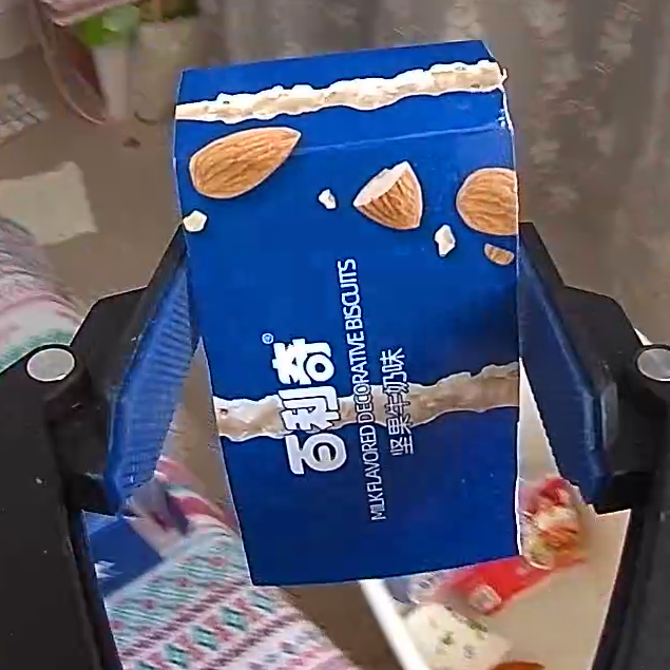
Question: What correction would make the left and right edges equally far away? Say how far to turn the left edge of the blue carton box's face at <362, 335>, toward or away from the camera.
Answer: Turn it away from the camera by 4 degrees

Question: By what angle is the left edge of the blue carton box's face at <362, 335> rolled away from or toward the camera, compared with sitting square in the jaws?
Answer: Toward by 4 degrees

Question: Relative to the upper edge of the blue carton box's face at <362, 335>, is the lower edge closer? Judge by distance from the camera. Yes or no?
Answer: No

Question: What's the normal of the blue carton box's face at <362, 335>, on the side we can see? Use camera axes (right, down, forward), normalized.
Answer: [0.03, 0.35, -0.94]

